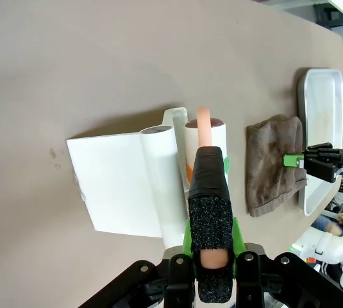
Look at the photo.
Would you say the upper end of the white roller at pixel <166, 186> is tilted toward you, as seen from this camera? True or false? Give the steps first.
Ends: upper <155, 126>; lower <178, 245>
Axis, lower to upper (right, down, forward): x=-0.15, y=-0.94, z=-0.31
Result: true
